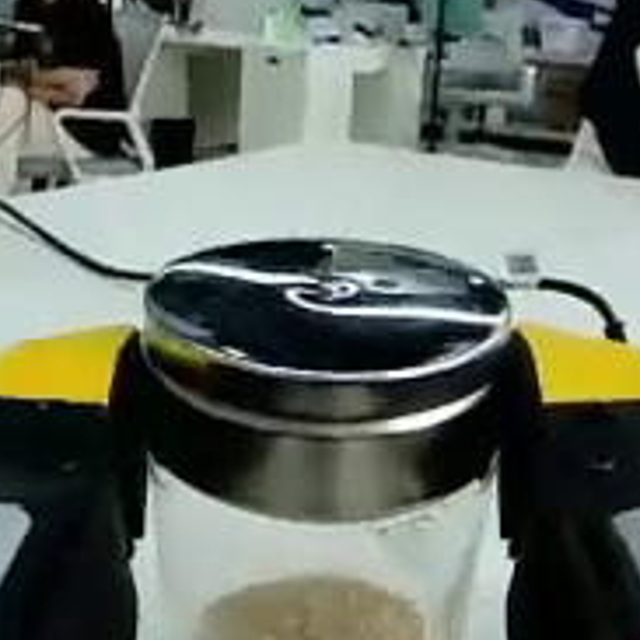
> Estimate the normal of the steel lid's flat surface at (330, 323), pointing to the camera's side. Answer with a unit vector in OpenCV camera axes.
(0.07, -0.85, -0.52)
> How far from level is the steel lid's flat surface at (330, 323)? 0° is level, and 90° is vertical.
8°
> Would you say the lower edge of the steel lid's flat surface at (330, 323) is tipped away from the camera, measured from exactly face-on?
No
